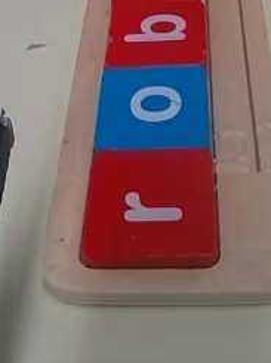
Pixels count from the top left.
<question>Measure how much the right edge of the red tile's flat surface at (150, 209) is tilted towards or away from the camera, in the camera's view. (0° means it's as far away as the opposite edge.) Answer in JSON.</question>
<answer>{"direction": "towards", "degrees": 5}</answer>
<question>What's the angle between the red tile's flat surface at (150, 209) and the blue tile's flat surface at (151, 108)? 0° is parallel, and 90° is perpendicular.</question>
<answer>5°</answer>
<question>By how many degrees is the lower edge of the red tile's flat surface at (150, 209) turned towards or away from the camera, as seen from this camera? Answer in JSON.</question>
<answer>{"direction": "towards", "degrees": 29}</answer>
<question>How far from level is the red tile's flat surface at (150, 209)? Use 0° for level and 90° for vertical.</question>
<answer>2°</answer>
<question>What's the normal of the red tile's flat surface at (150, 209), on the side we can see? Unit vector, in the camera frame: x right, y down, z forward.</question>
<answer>(-0.09, -0.53, -0.85)</answer>
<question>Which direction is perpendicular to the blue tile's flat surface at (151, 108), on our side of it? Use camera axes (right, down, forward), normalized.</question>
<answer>(-0.09, -0.59, -0.80)</answer>
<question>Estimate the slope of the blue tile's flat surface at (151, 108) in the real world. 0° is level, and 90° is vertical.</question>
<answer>2°</answer>
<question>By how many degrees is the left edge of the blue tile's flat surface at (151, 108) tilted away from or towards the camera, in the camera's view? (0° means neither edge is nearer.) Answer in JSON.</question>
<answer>{"direction": "away", "degrees": 5}</answer>
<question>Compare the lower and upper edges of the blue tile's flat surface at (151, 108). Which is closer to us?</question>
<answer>lower</answer>
